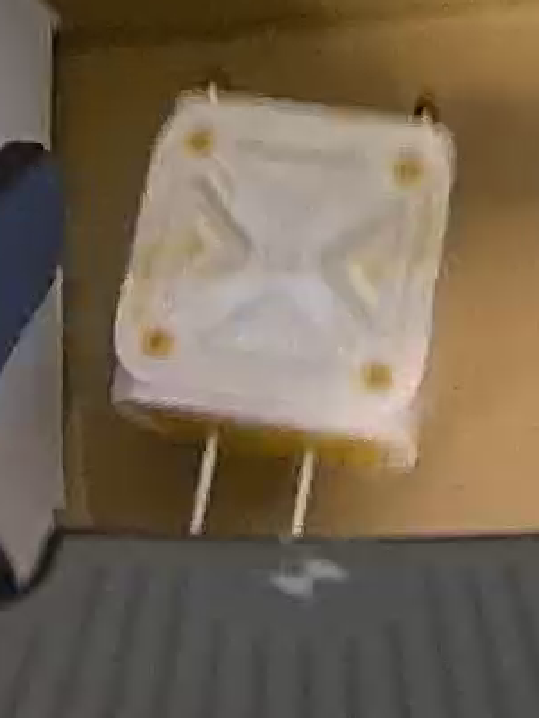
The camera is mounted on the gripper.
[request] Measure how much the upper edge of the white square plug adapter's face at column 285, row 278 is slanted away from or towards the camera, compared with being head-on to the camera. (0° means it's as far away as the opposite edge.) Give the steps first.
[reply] Normal (right, down, forward): [-0.05, -0.19, -0.98]
Result: Away from the camera by 14°.
